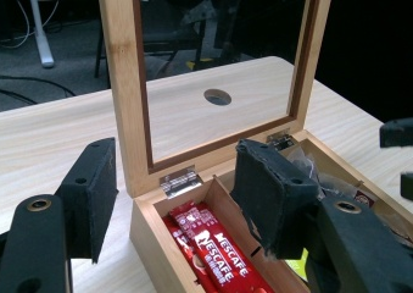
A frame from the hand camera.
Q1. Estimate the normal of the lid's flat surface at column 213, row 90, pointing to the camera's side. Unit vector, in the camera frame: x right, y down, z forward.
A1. (0.66, 0.36, -0.66)

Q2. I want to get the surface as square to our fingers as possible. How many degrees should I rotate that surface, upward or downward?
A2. turn it 7 degrees up

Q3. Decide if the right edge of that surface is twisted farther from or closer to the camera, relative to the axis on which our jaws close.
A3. farther

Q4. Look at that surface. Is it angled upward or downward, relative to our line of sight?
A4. down

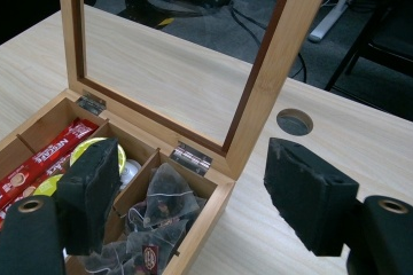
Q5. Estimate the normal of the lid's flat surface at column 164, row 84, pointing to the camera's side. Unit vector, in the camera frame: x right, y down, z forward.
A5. (-0.39, 0.38, -0.84)

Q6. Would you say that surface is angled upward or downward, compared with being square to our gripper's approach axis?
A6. down

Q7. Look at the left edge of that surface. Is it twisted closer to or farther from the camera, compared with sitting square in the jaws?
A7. farther

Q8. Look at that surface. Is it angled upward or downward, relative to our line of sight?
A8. down

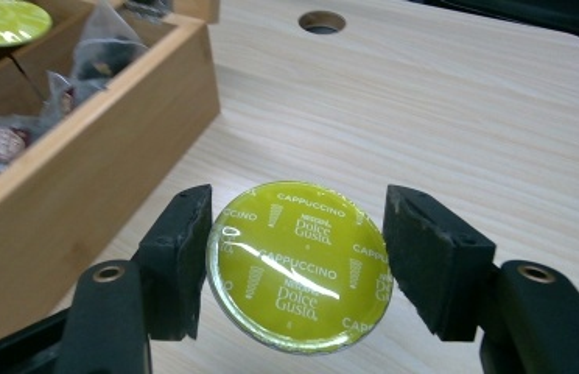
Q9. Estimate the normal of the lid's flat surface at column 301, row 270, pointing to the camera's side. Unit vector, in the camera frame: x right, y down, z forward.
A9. (0.13, -0.55, -0.83)

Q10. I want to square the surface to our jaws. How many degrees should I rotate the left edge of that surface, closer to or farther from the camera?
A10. turn it 4 degrees farther from the camera

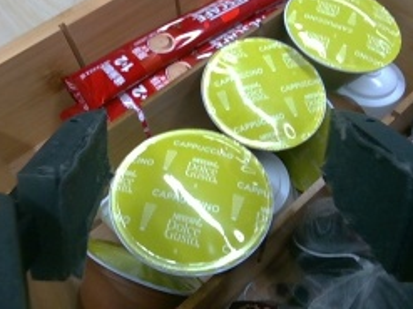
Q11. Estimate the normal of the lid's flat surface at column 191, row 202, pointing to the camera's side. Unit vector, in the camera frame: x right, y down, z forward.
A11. (-0.06, -0.47, -0.88)

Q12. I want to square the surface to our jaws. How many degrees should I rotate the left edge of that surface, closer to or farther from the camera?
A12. turn it 7 degrees closer to the camera

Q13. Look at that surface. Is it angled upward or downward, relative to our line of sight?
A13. up

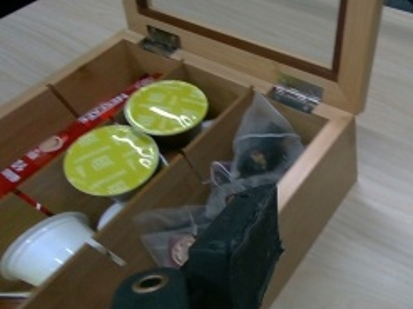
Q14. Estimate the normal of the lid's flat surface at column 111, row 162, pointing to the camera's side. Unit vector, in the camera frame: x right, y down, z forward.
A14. (-0.12, -0.54, -0.83)

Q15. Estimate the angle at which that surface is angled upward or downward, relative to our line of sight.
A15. 33 degrees up

